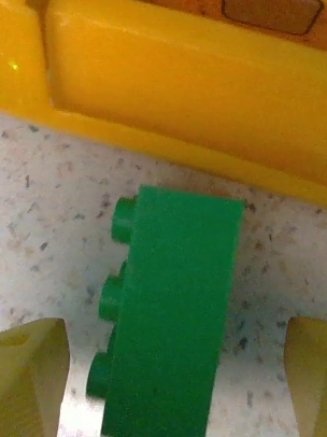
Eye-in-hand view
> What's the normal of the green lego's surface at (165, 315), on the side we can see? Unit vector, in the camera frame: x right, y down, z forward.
x=-0.09, y=0.08, z=-0.99
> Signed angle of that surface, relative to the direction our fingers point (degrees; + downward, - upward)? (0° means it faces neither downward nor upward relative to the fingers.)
-27
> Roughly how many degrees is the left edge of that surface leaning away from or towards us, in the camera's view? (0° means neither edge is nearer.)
5 deg away from us.
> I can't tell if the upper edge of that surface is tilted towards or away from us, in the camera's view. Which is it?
Towards us.
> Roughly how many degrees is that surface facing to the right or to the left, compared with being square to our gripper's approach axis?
4 deg to the left.
